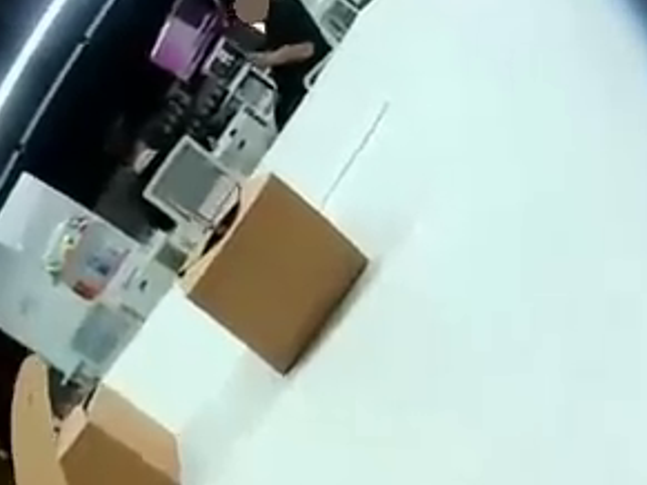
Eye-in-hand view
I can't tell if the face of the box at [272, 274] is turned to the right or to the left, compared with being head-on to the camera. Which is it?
Right.
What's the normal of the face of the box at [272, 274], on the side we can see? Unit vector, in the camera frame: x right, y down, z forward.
[0.35, 0.07, -0.94]
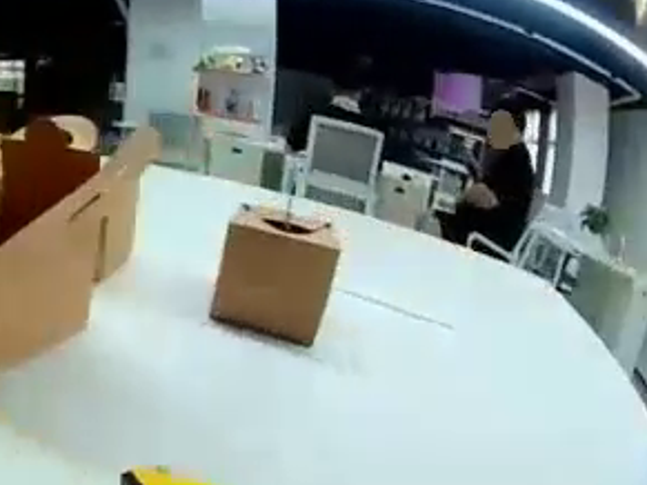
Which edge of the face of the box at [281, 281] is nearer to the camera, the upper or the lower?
Upper.
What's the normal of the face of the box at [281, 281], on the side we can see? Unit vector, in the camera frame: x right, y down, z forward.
[0.02, 0.23, -0.97]
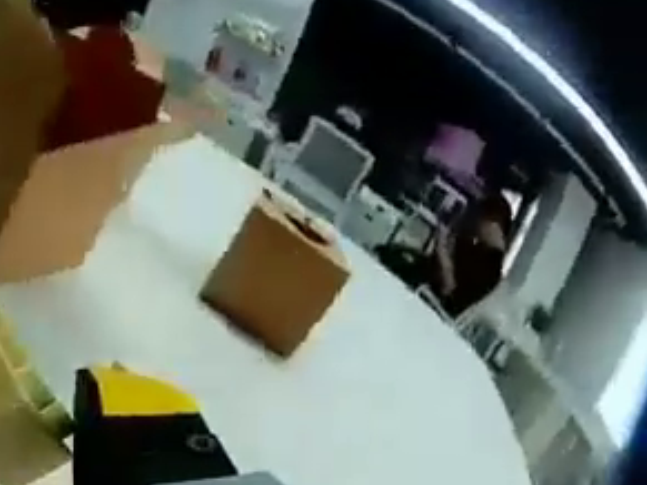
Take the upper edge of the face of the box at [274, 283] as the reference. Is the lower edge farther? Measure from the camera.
Yes.
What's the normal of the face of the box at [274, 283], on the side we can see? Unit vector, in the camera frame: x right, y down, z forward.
[0.04, 0.23, -0.97]
